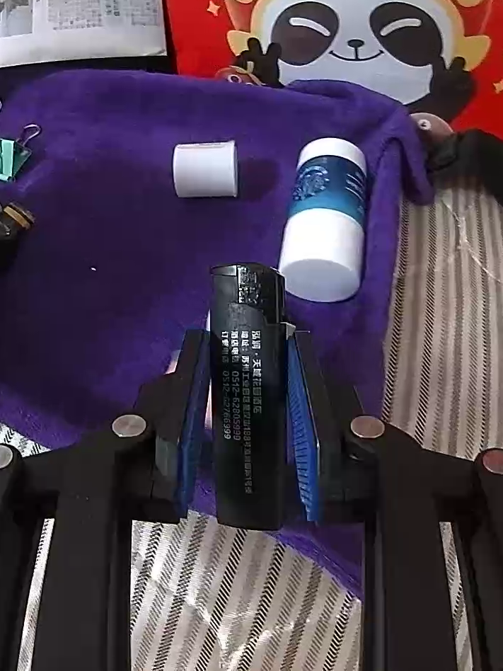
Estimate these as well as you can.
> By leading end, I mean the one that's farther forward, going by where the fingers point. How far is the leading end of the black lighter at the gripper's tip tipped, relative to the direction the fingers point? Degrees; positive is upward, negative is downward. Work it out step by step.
Ends: upper (240, 264); lower (257, 530)
Axis, lower to upper (right, down, forward): (-0.06, -0.99, 0.16)
Fingers: (-0.01, -0.48, 0.88)
Result: 53
